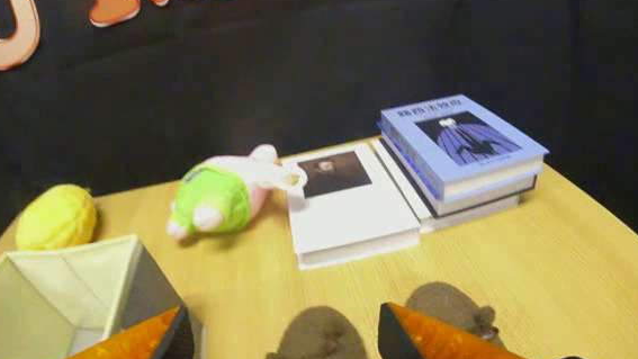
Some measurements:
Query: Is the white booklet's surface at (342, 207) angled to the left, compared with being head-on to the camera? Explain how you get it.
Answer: Normal (right, down, forward): (-0.19, -0.82, -0.54)
Result: Yes.
